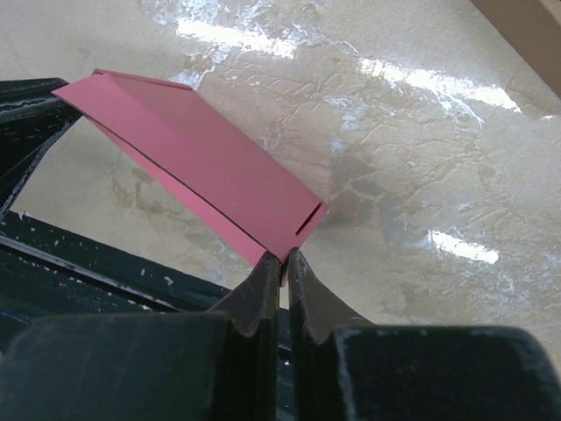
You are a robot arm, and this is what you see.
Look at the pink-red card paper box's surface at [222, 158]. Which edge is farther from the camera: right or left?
the right edge
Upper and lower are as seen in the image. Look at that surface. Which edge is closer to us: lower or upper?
the lower edge
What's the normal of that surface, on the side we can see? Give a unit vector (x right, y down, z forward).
[0.59, -0.70, -0.40]
